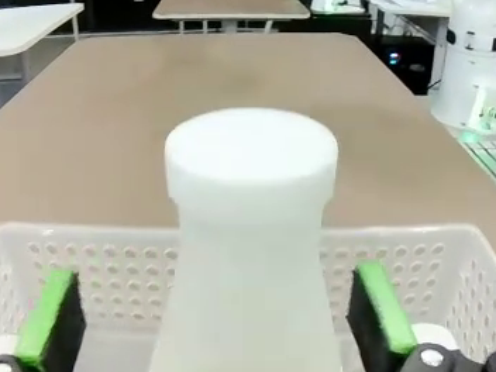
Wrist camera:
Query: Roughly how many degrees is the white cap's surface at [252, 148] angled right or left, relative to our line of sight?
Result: right by 3 deg
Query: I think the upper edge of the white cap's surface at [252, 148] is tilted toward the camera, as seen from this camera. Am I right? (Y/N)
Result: N
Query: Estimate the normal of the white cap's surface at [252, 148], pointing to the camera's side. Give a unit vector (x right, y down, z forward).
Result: (0.02, -0.85, -0.52)
